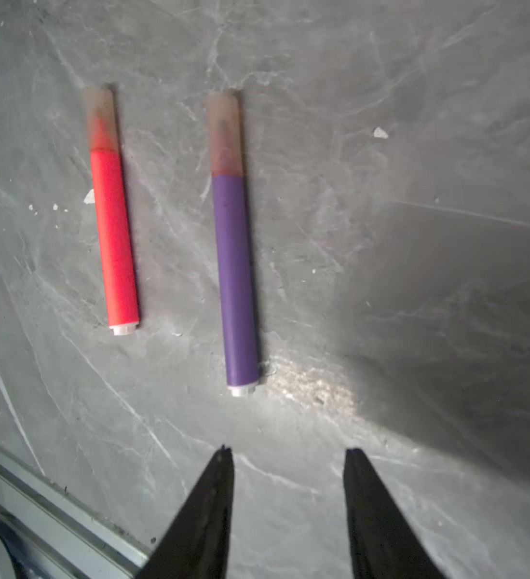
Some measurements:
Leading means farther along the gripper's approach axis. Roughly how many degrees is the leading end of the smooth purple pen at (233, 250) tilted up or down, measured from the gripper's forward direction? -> Up by 63 degrees.
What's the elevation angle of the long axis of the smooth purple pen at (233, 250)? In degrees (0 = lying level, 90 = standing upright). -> 1 degree.
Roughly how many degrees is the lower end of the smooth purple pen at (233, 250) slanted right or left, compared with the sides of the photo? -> Right by 4 degrees.
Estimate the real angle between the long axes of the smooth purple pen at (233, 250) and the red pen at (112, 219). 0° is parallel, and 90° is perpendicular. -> 3 degrees.
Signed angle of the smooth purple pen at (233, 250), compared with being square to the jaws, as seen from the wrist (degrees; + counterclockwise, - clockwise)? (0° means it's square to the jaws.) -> 5
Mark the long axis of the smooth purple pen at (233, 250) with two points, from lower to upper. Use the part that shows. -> (245, 396) and (222, 92)
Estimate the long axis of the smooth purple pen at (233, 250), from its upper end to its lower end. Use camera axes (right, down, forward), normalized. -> [0.08, 1.00, 0.02]
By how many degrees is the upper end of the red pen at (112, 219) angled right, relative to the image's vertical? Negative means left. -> -6
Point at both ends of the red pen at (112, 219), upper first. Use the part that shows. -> (98, 87) and (124, 334)
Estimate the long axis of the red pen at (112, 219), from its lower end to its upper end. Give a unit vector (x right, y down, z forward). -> [-0.13, -0.99, 0.00]
